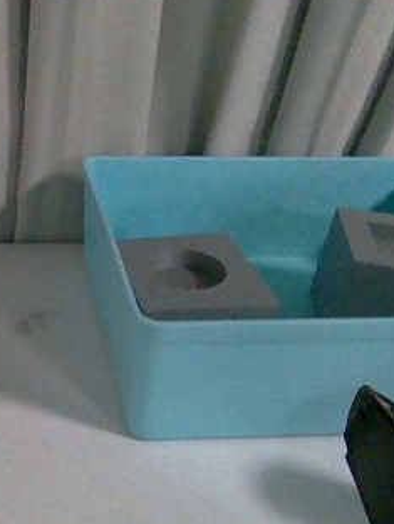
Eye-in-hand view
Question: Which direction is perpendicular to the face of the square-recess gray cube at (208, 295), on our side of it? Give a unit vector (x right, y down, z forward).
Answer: [0.13, -0.84, -0.53]

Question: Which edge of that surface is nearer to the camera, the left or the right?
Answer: The left edge.

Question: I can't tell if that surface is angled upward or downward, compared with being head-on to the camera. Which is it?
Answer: Up.

